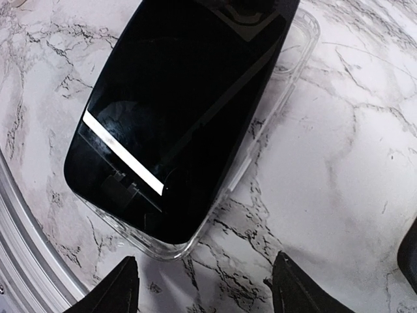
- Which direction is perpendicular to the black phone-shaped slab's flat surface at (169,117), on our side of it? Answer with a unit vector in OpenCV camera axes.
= (-0.03, 0.03, -1.00)
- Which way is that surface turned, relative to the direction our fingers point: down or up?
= up
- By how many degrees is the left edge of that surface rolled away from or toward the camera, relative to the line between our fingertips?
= away from the camera by 3°
